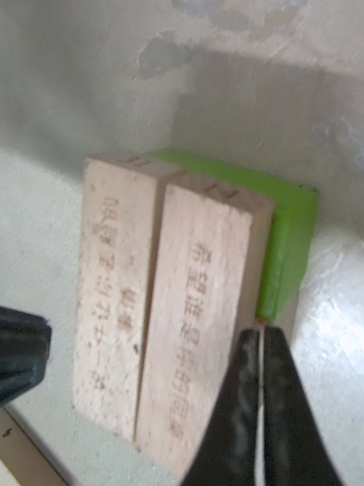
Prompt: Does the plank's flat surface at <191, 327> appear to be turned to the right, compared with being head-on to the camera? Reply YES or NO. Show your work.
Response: Normal (right, down, forward): [-0.54, 0.32, -0.78]
Result: NO

